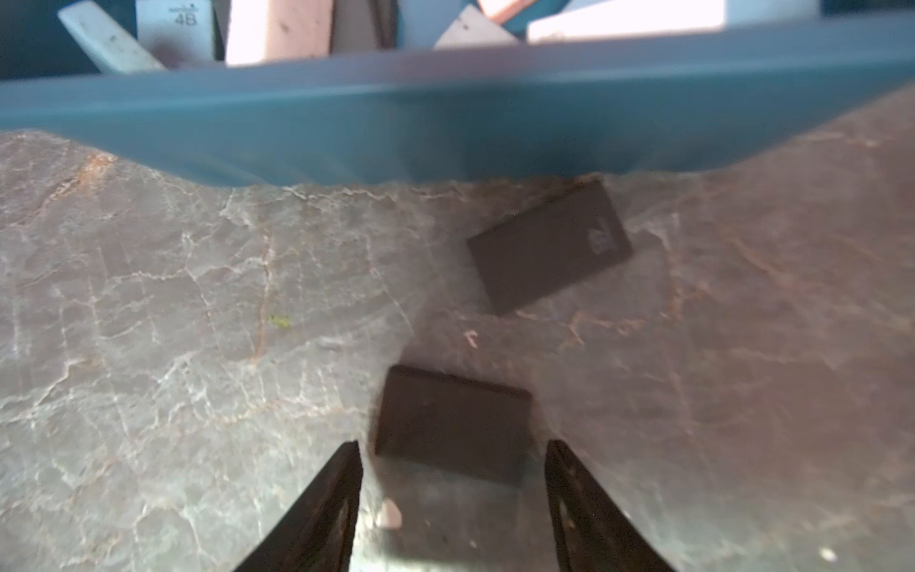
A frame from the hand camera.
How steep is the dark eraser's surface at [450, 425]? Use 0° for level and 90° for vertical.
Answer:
0 degrees
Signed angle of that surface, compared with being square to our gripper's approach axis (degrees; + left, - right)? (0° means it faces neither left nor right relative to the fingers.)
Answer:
7
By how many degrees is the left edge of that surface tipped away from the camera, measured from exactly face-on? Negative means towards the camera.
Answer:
7
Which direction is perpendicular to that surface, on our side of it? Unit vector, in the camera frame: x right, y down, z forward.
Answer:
[-0.09, -0.09, -0.99]
